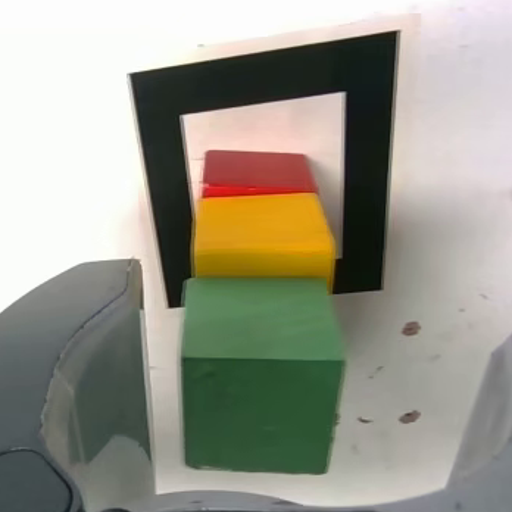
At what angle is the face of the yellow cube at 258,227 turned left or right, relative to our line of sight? right by 1°
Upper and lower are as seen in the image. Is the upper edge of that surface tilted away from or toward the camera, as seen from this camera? away
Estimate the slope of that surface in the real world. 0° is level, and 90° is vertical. 87°
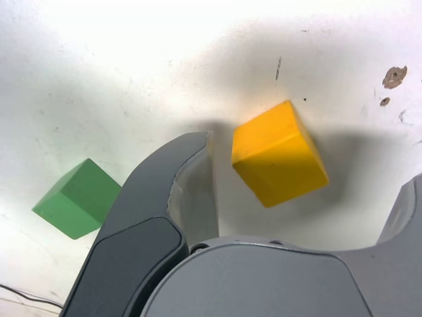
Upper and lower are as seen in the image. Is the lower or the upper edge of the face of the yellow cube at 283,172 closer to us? upper
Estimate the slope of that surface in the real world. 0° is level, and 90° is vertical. 1°
